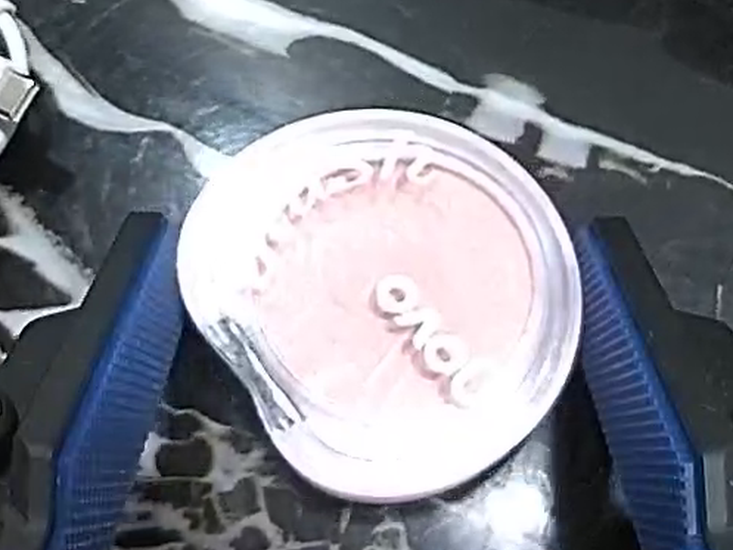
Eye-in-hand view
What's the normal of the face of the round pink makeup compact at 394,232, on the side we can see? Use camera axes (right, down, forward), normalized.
x=-0.05, y=-0.30, z=-0.95
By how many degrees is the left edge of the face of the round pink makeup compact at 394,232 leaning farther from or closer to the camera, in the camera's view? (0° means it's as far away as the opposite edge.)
1 degree farther.
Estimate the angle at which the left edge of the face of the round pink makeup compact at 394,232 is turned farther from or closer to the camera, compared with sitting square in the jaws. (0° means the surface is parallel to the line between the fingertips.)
2 degrees farther.
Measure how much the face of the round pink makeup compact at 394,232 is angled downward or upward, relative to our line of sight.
20 degrees up.
